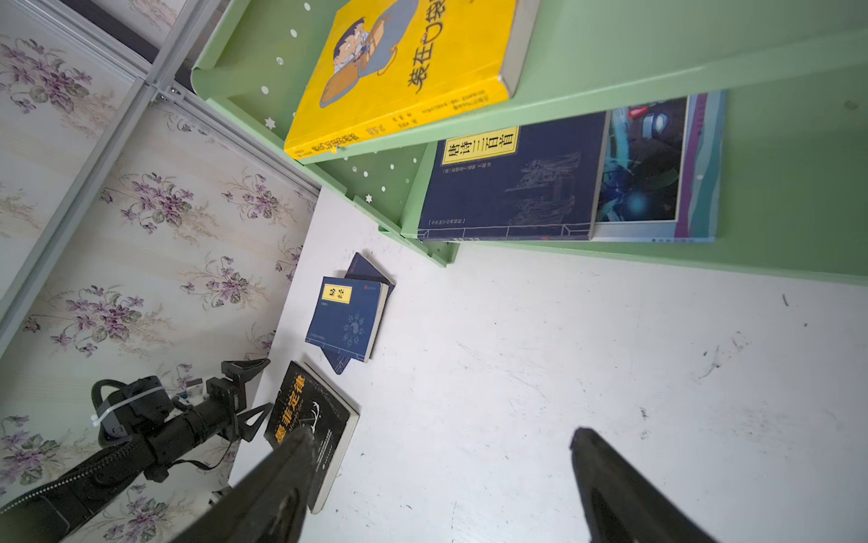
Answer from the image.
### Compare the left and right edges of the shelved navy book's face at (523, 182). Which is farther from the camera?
left

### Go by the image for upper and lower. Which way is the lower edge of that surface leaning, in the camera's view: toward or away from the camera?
toward

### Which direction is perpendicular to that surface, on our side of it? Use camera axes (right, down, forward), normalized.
x=-0.60, y=-0.31, z=-0.74

